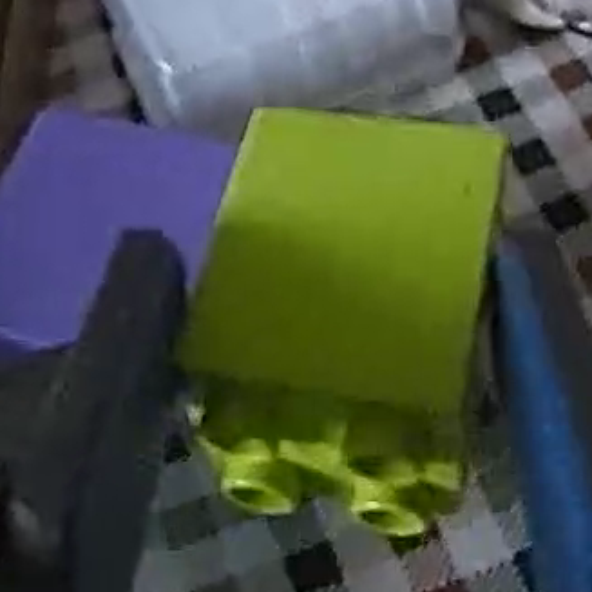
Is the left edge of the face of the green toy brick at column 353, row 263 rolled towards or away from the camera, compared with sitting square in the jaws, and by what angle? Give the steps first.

Normal (right, down, forward): x=-0.10, y=-0.49, z=-0.87
Line between the fingertips: x=1.00, y=0.01, z=-0.02
Result: 5° away from the camera

